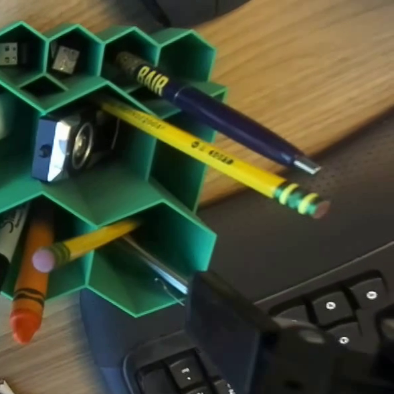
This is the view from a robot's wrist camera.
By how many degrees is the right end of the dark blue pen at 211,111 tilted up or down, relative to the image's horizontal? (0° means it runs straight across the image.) 30° down
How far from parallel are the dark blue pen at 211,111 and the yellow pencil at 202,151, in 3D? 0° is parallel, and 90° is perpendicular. 6°
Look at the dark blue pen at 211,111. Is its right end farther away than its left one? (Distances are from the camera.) no
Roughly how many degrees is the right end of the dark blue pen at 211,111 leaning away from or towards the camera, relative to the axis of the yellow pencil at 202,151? 2° away from the camera
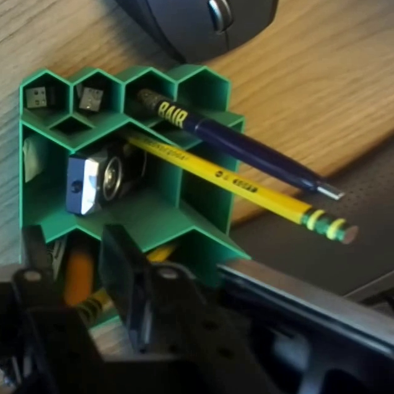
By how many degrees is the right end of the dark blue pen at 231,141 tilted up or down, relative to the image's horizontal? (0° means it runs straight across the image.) 27° down
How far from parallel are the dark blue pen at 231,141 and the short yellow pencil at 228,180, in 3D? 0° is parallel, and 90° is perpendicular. 6°
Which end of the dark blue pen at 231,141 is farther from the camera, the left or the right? the left end
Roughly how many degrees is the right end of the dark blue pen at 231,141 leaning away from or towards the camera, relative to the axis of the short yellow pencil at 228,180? 2° away from the camera
